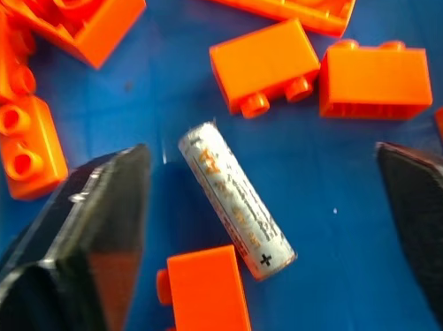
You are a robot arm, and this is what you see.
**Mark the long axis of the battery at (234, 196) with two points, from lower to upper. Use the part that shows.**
(277, 272) and (194, 127)

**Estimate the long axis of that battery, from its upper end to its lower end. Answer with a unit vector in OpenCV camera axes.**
(0.49, 0.86, -0.14)

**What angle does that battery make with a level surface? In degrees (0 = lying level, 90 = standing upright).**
0 degrees

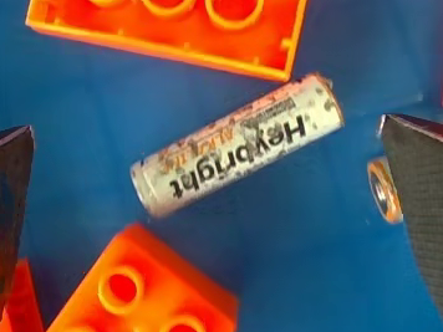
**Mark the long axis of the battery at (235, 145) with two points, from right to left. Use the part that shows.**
(335, 92) and (138, 196)

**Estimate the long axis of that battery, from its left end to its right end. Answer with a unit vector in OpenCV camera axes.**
(0.88, -0.47, -0.04)

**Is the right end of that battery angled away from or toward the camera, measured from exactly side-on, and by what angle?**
0 degrees

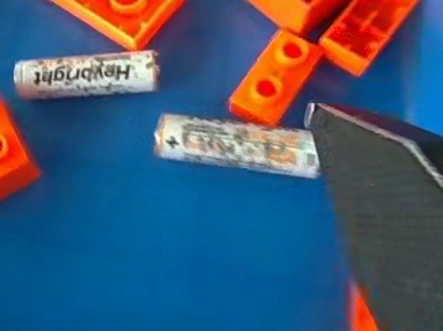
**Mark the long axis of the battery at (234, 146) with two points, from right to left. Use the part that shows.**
(320, 157) and (154, 135)

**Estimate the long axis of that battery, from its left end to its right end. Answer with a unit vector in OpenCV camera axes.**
(0.99, 0.13, -0.02)

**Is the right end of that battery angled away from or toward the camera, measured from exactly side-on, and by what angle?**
0 degrees

